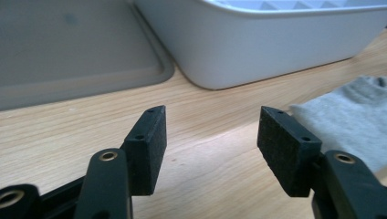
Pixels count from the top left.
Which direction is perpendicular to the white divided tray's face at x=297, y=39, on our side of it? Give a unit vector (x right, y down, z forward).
x=0.44, y=0.75, z=-0.49

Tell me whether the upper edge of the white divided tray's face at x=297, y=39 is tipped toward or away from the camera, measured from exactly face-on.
Toward the camera.

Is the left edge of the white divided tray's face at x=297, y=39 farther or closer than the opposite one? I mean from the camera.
Closer.

